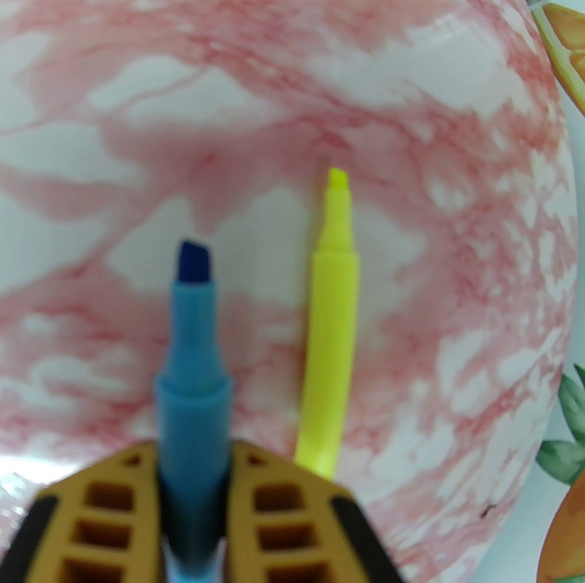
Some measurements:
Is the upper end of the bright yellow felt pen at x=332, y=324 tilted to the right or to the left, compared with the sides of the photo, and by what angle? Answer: 4 deg right
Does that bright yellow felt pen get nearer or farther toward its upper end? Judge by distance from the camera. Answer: Nearer
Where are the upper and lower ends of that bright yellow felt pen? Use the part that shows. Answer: x=336, y=168 and x=312, y=477
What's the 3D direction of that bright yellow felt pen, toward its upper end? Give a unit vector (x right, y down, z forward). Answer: (0.04, -1.00, -0.08)
